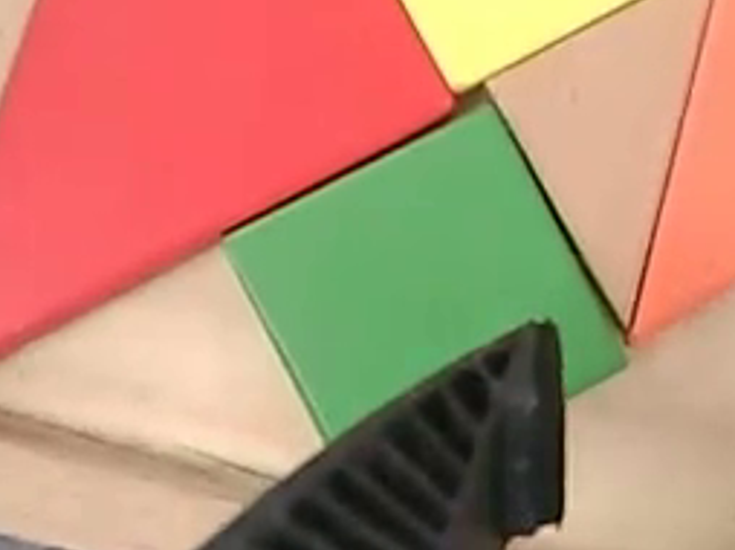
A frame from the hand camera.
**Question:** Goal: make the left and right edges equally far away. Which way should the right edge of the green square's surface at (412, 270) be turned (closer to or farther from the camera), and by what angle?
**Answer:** turn it farther from the camera by 2 degrees

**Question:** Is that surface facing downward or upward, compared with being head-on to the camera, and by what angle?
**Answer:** upward by 4 degrees

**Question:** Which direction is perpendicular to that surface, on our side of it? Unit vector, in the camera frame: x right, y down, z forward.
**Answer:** (-0.07, -0.07, -1.00)

